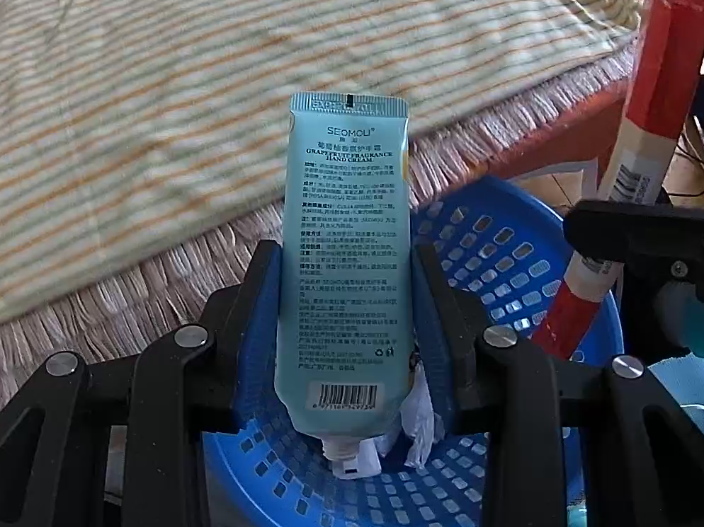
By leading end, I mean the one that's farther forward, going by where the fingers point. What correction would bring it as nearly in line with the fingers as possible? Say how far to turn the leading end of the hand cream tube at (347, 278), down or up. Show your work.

Ends: upper (347, 93); lower (345, 460)
Axis, lower to upper (right, down, forward): x=0.00, y=-0.99, z=0.15
Fingers: x=-0.03, y=-0.51, z=0.86
Result: turn it 50° down

